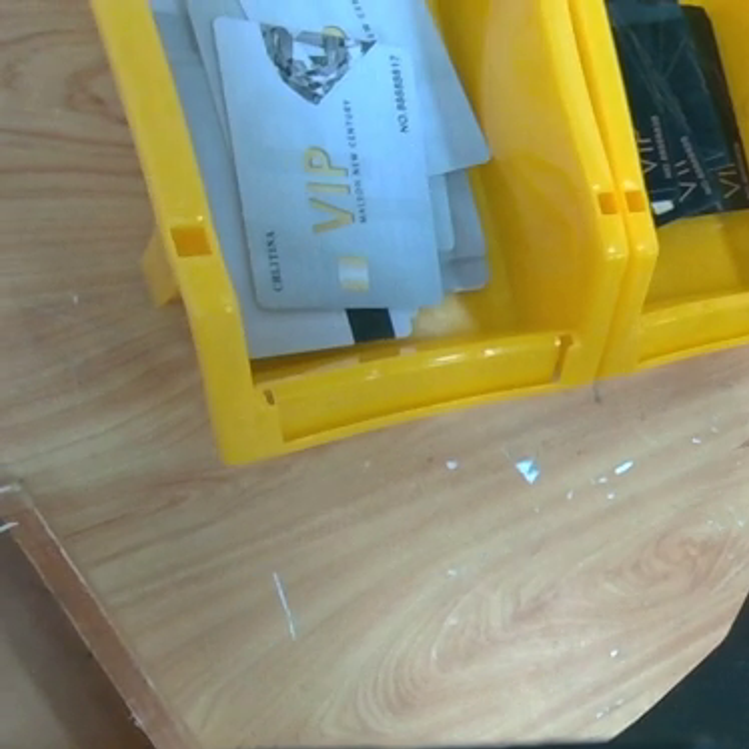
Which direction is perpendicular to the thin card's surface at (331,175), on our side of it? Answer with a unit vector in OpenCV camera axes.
x=0.19, y=-0.07, z=-0.98
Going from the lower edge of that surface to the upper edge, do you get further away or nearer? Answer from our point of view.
further away
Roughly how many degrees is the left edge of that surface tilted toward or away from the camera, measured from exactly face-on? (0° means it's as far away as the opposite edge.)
toward the camera by 10 degrees
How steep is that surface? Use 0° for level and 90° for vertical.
3 degrees
